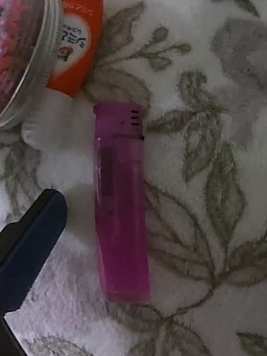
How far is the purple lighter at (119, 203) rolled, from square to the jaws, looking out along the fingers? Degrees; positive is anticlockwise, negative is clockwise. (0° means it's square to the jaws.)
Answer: 2
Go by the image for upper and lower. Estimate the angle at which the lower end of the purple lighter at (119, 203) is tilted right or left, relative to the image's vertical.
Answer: 1° right
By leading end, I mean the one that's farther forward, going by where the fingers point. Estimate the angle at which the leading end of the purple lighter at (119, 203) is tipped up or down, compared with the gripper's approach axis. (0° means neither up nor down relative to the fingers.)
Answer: 59° up
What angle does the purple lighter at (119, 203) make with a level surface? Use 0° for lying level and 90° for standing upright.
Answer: 0°
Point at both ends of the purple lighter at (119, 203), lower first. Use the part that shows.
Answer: (124, 302) and (119, 102)
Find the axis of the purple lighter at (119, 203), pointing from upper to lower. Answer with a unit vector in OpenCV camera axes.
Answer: x=0.00, y=1.00, z=-0.04
